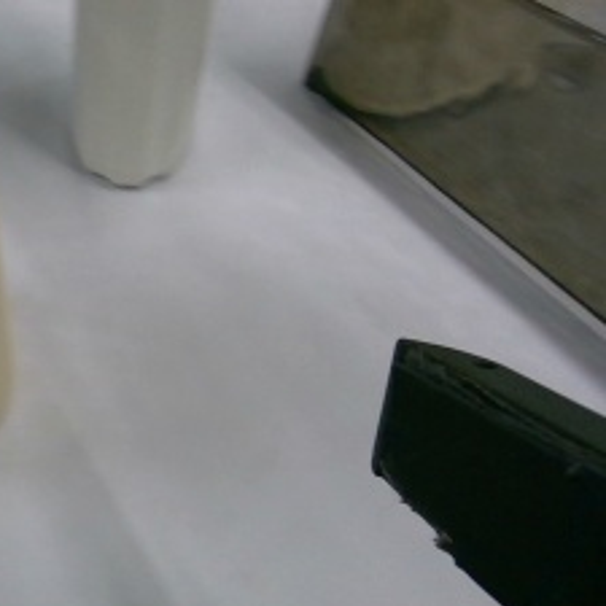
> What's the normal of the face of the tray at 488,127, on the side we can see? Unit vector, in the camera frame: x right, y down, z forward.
[-0.78, 0.33, -0.53]
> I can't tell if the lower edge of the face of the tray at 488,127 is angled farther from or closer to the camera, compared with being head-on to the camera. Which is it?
farther from the camera
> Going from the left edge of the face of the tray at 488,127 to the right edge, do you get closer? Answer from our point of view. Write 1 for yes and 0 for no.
1
